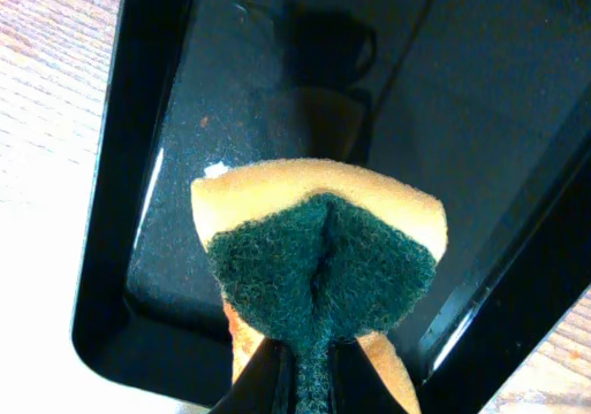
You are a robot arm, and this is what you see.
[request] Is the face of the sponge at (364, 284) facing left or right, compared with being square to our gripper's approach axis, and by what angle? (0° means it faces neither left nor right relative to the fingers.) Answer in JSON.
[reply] {"direction": "right", "degrees": 4}
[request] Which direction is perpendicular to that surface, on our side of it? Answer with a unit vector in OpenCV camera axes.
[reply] (0.04, 0.06, -1.00)
